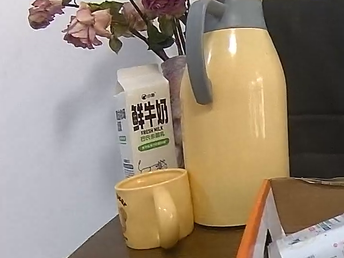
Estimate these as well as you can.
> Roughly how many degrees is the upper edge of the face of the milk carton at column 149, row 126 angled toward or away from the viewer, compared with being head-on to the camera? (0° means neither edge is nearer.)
Away by 2°
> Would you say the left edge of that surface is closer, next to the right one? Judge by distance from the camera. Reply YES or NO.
YES
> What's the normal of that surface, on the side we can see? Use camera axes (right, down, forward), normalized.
[0.37, -0.01, -0.93]
